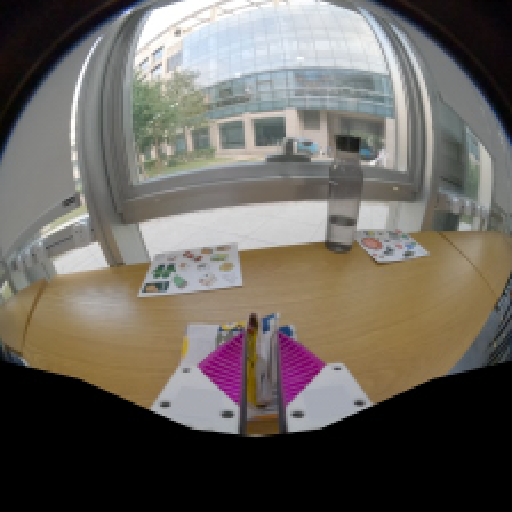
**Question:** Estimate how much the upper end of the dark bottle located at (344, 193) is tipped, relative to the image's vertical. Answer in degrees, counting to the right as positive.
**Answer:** 5

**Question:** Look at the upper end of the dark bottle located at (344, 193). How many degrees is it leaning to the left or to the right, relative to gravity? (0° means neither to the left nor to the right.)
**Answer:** 1° to the left

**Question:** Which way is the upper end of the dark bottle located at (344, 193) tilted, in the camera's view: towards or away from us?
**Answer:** Towards us

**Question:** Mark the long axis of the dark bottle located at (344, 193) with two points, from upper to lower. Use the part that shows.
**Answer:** (347, 136) and (337, 252)

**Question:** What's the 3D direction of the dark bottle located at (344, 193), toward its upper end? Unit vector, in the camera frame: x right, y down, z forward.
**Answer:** [-0.05, -0.86, -0.51]

